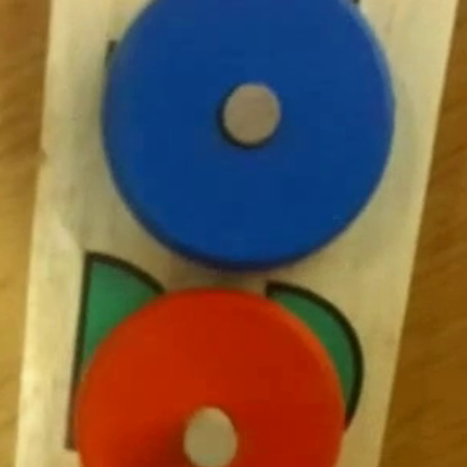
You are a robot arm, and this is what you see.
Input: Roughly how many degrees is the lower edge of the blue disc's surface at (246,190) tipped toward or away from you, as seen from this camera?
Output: 0°
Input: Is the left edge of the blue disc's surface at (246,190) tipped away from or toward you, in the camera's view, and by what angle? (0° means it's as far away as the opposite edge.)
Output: Toward by 4°
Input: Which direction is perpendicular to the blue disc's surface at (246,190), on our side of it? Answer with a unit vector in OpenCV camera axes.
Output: [0.06, 0.03, -1.00]
